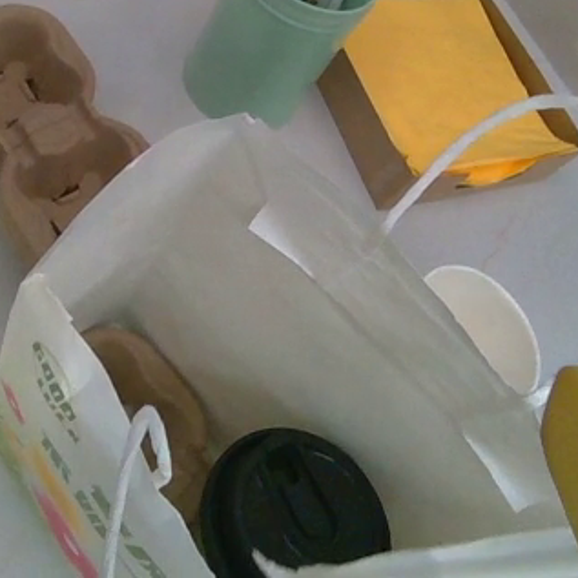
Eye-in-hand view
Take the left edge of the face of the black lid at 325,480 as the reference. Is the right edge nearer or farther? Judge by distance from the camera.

farther

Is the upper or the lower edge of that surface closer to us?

the lower edge

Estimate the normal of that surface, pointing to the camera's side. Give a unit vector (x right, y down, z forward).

[0.34, -0.53, -0.78]

